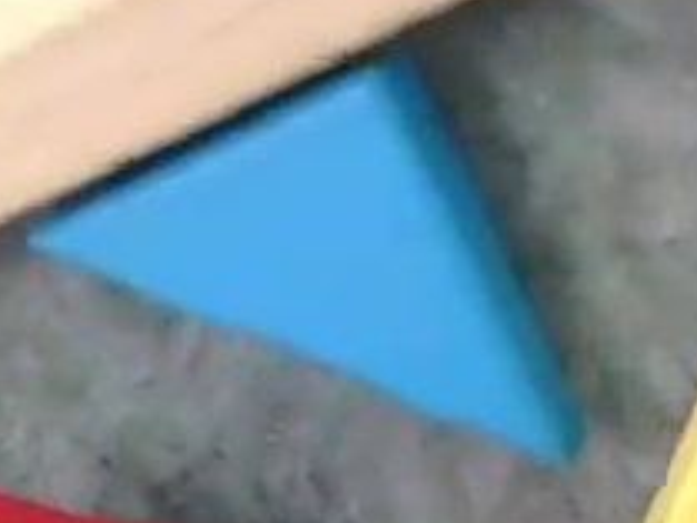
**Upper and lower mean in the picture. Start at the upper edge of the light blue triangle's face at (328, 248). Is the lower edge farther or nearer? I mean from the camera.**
Farther.

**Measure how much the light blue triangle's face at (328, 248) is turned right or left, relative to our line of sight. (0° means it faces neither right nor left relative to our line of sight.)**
Left by 22 degrees.

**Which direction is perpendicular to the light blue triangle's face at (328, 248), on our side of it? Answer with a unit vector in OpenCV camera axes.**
(-0.33, 0.36, -0.87)

